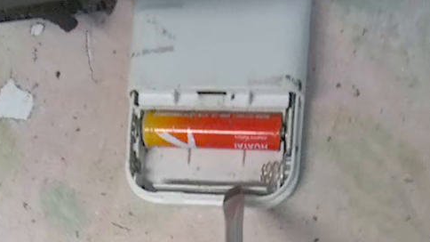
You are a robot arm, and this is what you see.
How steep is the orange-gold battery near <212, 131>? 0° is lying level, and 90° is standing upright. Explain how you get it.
Ends: right <282, 134>; left <141, 128>
Axis, left to right (right, down, forward): [0.97, 0.03, -0.26]
Up: [-0.18, -0.37, -0.91]
Result: 3 degrees.
